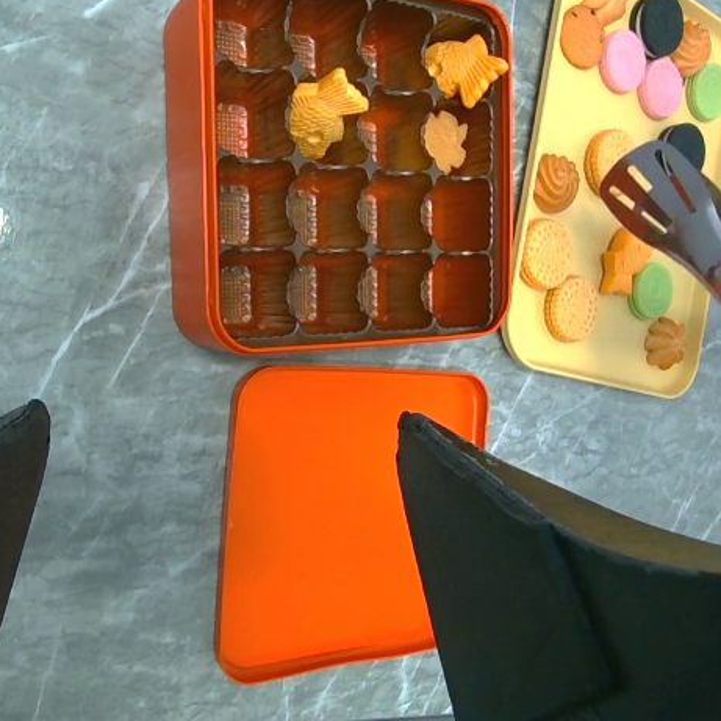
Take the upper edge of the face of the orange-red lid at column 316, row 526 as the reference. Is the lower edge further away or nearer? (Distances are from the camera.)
further away
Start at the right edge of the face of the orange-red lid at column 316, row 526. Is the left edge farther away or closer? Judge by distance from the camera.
closer
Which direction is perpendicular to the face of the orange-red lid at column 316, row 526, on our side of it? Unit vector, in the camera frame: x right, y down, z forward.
x=0.56, y=0.08, z=-0.82
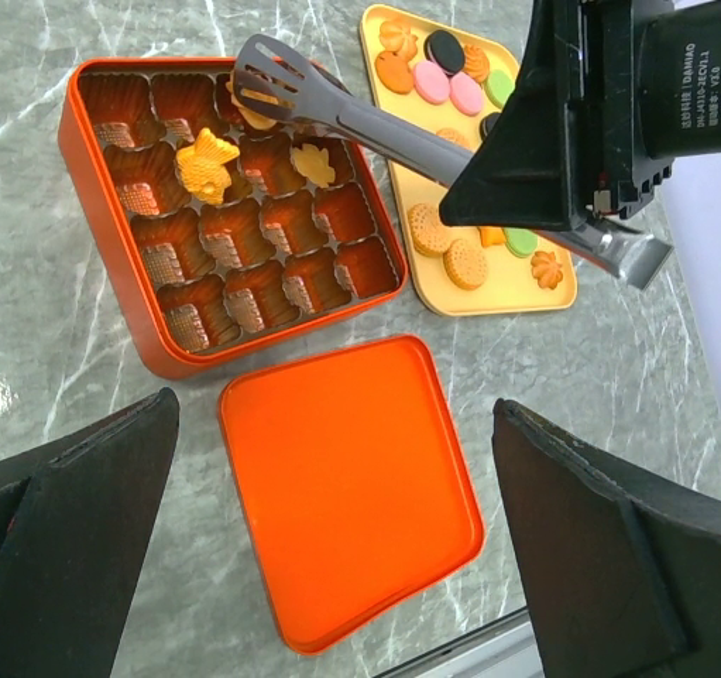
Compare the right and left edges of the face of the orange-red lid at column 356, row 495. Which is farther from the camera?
right
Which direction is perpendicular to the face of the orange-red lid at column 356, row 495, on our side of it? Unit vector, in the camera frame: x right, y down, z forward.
x=0.53, y=-0.23, z=-0.81
